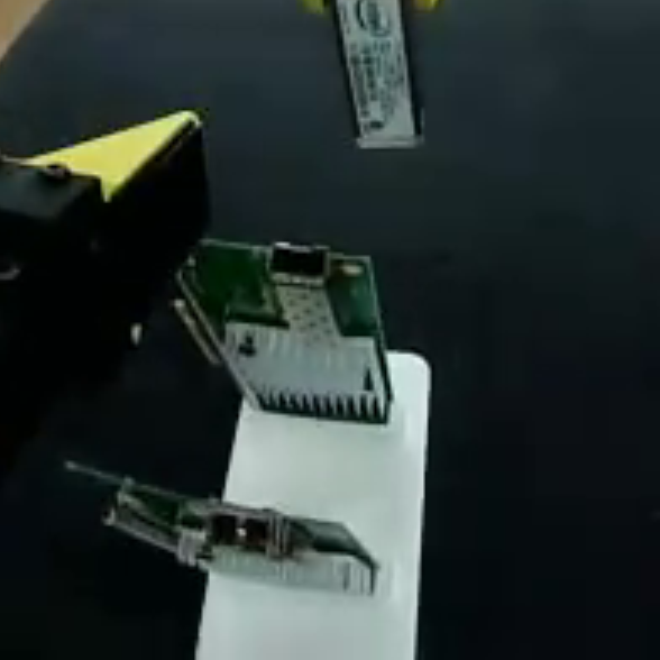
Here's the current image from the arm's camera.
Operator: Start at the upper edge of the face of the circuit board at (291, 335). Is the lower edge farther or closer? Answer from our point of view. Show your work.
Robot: Normal (right, down, forward): (-0.14, 0.89, -0.44)
Result: farther
